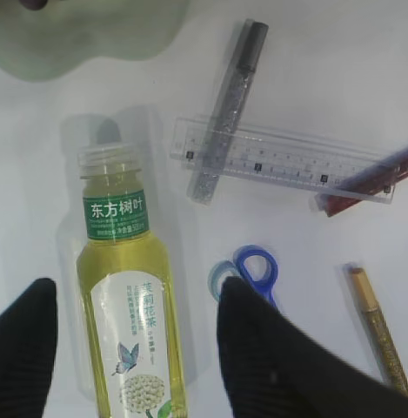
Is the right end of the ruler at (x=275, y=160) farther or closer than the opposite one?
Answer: Farther
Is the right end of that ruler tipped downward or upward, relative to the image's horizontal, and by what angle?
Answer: Downward by 10 deg
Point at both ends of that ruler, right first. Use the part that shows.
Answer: (x=397, y=181) and (x=172, y=141)
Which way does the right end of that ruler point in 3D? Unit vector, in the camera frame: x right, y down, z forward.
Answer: [0.94, 0.15, 0.30]
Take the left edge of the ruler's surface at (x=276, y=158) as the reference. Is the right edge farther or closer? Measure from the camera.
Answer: Farther
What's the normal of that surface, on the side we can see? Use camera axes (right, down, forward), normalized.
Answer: [0.27, 0.16, -0.95]
